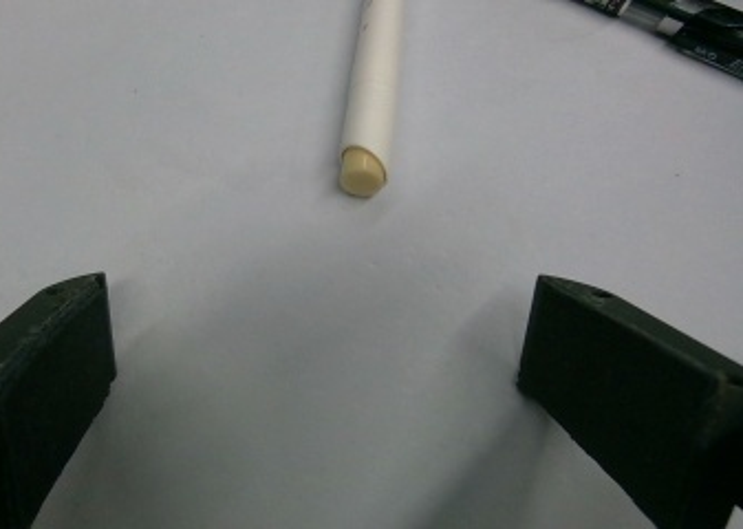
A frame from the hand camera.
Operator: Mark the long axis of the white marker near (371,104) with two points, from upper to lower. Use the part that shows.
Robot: (384,0) and (360,196)
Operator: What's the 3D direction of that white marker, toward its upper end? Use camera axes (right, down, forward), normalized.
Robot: x=0.09, y=-0.87, z=0.48
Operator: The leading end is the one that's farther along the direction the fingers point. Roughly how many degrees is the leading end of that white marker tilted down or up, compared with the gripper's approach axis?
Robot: 45 deg up
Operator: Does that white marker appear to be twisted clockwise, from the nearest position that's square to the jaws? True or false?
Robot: true
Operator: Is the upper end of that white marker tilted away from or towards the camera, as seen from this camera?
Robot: away
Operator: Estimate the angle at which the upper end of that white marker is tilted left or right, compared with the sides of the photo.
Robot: 7 deg right
